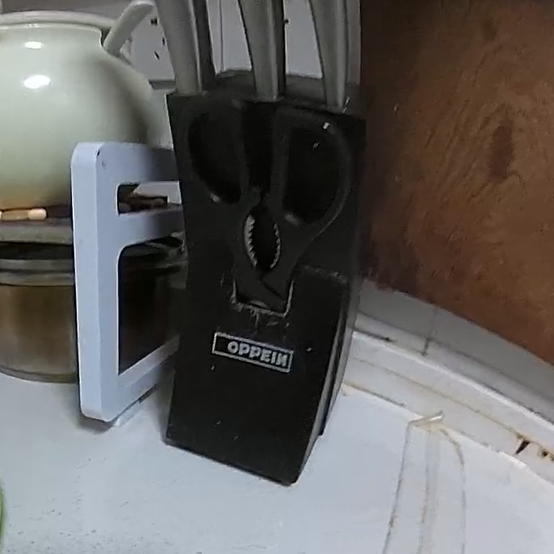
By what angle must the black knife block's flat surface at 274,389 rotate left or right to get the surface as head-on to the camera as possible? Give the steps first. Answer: Normal (right, down, forward): [-0.18, 0.04, -0.98]
Result: turn it right by 12 degrees
